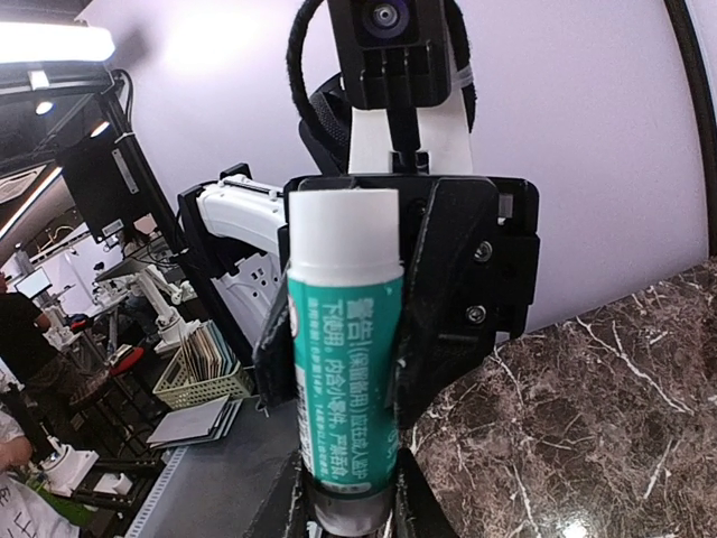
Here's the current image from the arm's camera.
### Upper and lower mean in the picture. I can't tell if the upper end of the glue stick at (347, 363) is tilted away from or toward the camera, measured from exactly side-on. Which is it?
toward the camera

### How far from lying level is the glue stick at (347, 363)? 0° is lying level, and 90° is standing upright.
67 degrees

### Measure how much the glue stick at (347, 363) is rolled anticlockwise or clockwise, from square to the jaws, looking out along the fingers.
2 degrees anticlockwise

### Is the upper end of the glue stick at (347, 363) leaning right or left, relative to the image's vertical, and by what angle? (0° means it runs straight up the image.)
3 degrees left

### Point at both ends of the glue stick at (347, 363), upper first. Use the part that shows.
(339, 190) and (356, 537)

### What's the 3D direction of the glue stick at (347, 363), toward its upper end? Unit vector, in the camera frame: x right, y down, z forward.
[-0.04, -0.98, -0.21]

